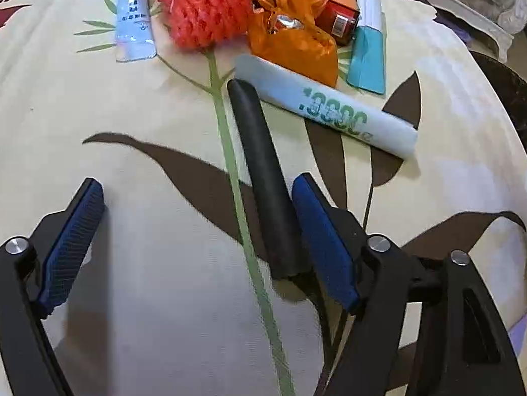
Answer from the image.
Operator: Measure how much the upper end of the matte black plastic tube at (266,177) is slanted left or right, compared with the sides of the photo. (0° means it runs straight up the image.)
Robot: left by 15 degrees
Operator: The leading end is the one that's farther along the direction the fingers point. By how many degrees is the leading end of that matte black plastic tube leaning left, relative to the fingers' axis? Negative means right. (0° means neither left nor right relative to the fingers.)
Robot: 9
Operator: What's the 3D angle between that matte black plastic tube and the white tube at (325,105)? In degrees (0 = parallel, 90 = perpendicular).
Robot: 51 degrees
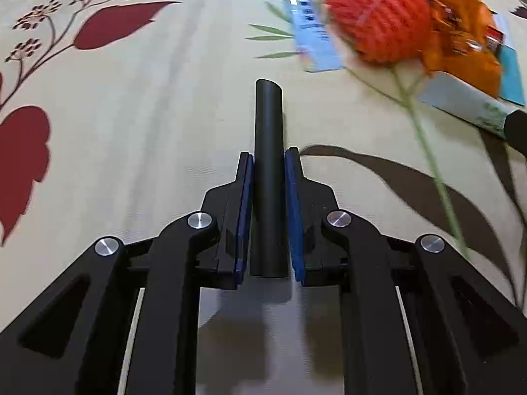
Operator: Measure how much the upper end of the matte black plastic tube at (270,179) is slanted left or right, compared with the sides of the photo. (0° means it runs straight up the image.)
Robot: 0 degrees
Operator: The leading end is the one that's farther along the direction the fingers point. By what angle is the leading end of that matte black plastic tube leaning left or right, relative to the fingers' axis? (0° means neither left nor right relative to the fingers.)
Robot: right by 1 degree
